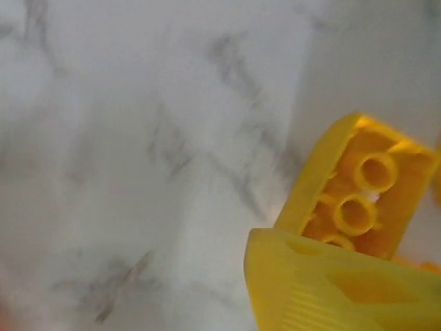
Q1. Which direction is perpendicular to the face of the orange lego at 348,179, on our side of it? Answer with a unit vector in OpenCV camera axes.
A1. x=0.16, y=0.05, z=-0.99

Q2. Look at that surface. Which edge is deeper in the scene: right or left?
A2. The right edge.

